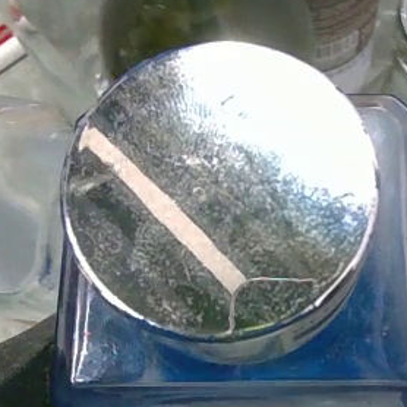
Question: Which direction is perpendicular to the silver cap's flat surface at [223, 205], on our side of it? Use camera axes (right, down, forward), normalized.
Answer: [-0.18, -0.31, -0.93]

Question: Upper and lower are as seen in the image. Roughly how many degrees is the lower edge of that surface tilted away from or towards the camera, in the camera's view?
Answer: Towards by 18 deg

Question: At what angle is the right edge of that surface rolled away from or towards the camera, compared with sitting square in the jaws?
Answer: Towards by 3 deg

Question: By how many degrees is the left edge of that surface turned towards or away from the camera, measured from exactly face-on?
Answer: Away by 9 deg

